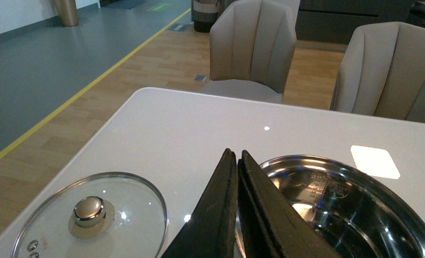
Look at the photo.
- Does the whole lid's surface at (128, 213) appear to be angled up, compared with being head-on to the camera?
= yes
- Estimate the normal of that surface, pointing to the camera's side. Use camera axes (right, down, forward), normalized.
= [0.07, -0.83, -0.56]
